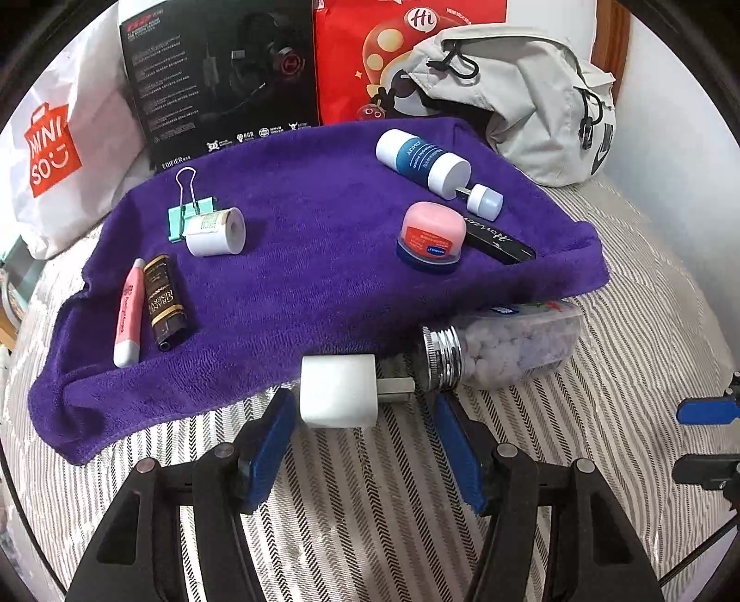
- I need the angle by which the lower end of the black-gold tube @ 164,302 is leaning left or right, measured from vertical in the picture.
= Right by 14 degrees
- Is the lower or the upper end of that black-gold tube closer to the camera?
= The lower end
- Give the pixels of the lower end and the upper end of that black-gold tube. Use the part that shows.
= 176,347 and 154,256
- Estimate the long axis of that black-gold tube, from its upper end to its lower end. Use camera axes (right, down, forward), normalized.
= (0.61, 0.66, -0.44)
